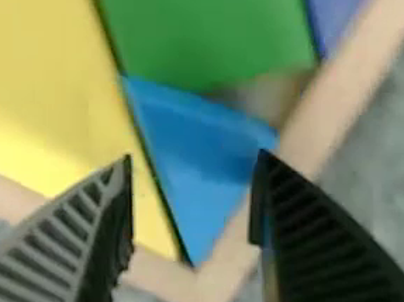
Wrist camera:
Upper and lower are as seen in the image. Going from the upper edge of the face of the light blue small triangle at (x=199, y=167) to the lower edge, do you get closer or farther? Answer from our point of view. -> Farther.
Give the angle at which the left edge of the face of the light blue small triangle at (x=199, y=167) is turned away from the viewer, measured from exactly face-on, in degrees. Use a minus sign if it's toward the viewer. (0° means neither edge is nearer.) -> -3
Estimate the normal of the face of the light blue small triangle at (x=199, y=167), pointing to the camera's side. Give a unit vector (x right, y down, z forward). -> [0.04, 0.43, -0.90]
